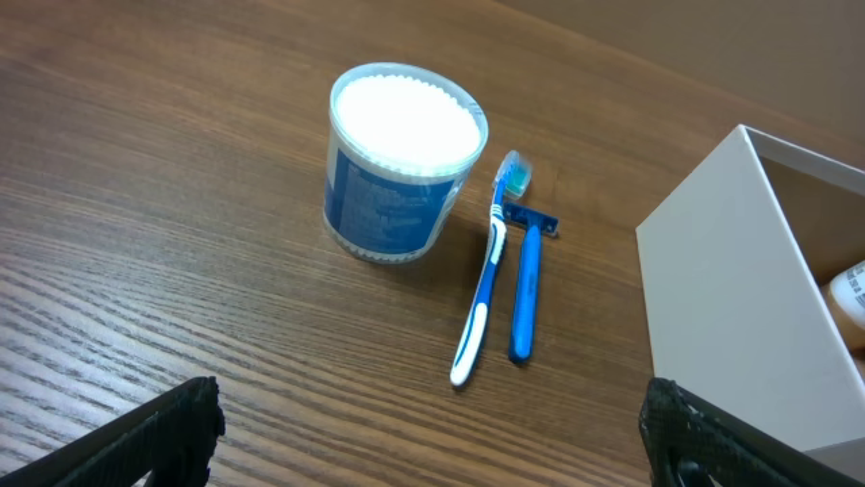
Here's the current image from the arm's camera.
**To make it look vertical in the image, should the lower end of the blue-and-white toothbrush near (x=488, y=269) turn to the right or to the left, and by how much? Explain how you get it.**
Ends: lower (x=461, y=388); upper (x=514, y=152)
Result: Turn it 13 degrees right.

